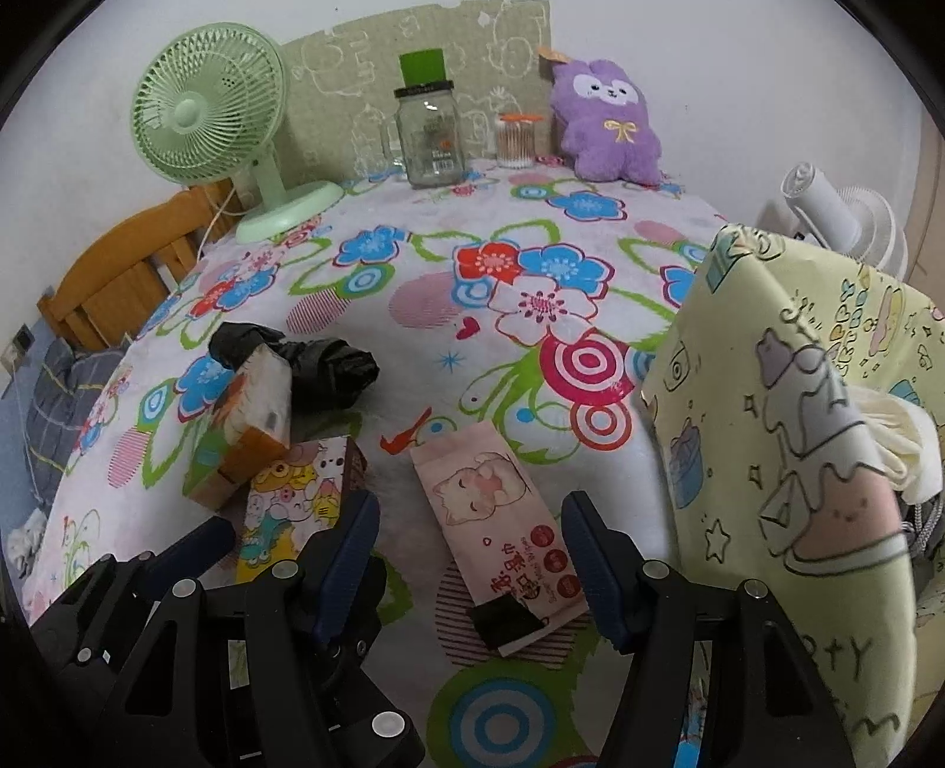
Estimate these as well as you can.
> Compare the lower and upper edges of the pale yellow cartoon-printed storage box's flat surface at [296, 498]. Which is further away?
upper
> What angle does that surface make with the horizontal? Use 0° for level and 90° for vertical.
1 degree
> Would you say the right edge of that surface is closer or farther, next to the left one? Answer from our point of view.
closer
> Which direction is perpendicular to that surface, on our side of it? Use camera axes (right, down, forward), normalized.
(-0.09, -0.66, -0.74)
